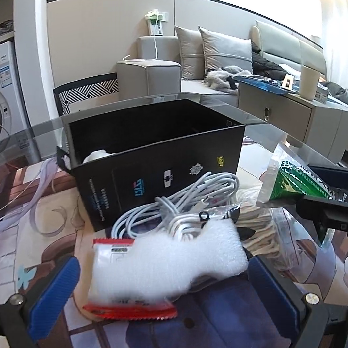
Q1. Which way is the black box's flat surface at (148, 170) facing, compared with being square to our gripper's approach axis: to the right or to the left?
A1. to the right

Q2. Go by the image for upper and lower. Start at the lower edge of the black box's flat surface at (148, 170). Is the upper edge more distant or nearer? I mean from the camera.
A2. nearer

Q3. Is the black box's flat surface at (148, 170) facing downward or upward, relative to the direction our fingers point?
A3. downward

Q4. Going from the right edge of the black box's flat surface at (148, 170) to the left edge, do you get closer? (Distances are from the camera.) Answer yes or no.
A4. yes

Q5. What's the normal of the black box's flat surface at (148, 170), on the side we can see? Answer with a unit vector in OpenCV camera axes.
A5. [0.49, 0.49, -0.72]

